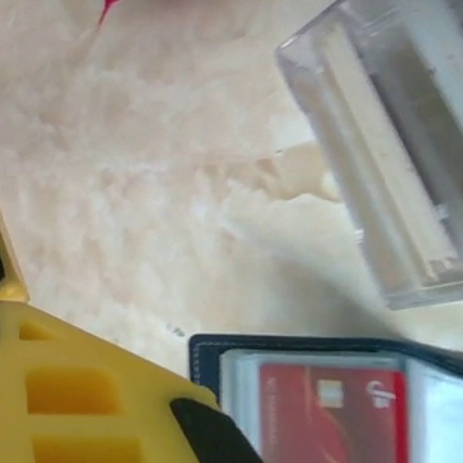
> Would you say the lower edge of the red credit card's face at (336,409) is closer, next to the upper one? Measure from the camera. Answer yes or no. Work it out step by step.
Normal (right, down, forward): (0.21, 0.15, -0.97)
Result: no
